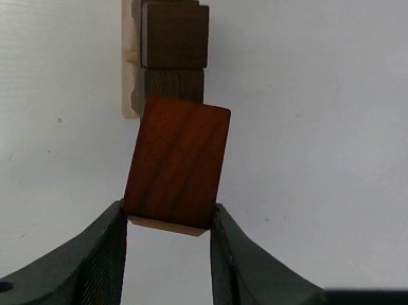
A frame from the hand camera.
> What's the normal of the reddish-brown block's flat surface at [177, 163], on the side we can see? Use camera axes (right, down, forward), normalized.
(0.13, -0.15, -0.98)
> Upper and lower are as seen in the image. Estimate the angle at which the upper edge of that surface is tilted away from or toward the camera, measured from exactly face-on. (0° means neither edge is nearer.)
away by 7°
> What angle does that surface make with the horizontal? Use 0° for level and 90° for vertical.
27°
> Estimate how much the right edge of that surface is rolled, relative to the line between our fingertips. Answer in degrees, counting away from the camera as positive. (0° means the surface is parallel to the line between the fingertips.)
5
